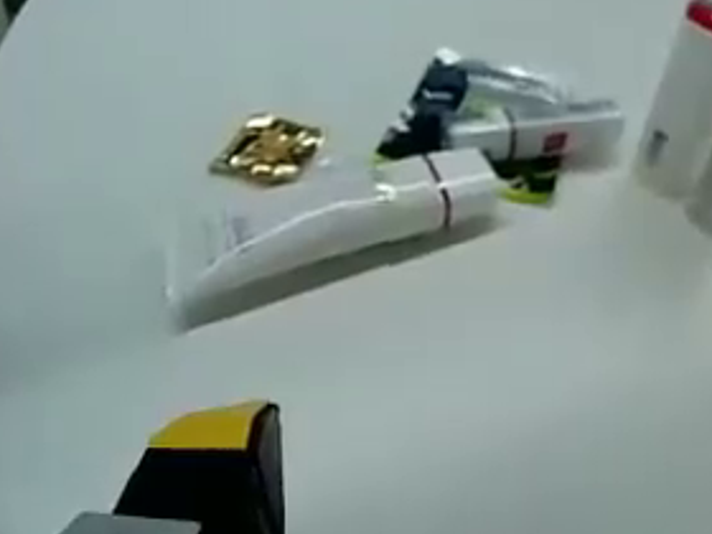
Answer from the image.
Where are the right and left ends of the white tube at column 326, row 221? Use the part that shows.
column 496, row 170 and column 159, row 273
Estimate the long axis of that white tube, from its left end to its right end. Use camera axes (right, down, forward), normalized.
(0.94, -0.31, 0.11)
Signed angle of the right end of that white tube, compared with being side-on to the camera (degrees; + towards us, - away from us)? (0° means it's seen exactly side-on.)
-5
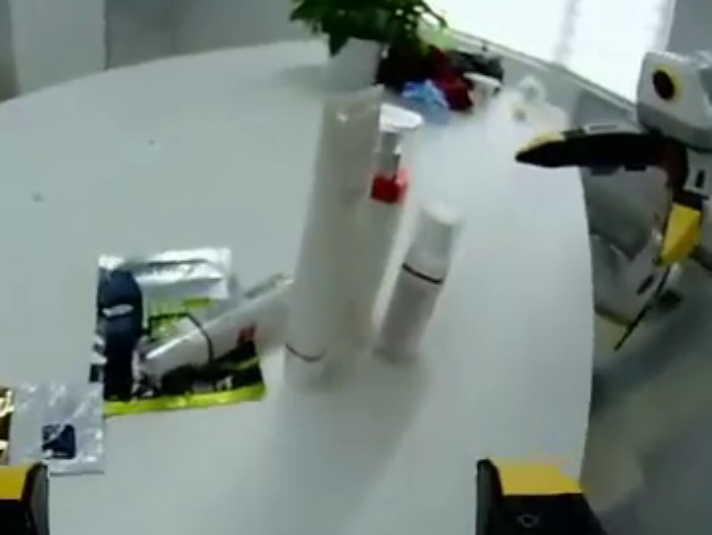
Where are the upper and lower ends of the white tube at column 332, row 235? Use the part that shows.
column 354, row 84 and column 302, row 385
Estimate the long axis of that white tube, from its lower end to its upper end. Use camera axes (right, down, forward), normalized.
(0.19, -0.78, -0.60)
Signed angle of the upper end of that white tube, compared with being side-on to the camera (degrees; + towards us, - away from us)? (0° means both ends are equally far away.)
39
